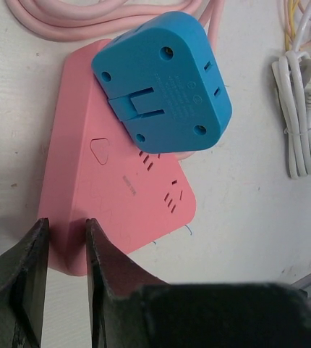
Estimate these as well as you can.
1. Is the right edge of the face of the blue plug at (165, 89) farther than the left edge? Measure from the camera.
no
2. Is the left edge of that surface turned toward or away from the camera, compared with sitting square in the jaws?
away
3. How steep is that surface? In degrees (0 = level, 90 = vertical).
79 deg
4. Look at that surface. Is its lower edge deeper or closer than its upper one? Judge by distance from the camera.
deeper
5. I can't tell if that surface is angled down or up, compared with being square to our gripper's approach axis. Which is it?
down
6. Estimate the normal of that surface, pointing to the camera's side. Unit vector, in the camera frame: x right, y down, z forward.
[-0.43, 0.68, -0.59]
